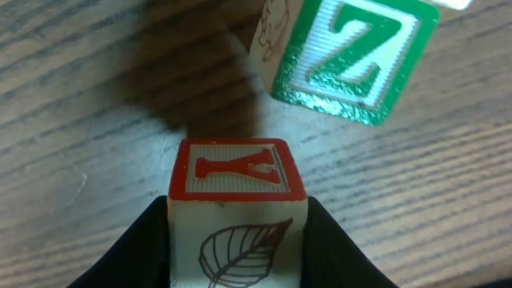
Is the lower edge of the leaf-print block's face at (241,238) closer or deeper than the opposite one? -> Deeper
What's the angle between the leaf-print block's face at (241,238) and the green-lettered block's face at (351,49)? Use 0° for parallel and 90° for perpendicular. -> 8 degrees
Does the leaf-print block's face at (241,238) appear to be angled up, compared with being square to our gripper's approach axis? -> Yes
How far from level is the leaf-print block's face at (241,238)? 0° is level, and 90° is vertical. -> 9 degrees
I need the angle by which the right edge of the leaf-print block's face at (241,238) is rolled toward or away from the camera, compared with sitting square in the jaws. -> Away from the camera by 2 degrees
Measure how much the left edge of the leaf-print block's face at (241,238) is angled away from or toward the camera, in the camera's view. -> Toward the camera by 4 degrees
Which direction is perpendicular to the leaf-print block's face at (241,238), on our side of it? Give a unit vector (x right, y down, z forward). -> x=0.09, y=0.40, z=-0.91
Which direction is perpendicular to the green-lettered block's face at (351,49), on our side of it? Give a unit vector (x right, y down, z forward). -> x=0.12, y=0.52, z=-0.84
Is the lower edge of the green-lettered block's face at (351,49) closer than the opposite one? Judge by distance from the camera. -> No
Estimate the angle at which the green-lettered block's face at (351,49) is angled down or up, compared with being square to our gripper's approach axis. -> Up by 3 degrees
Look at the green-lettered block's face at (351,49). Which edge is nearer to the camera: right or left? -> The left edge
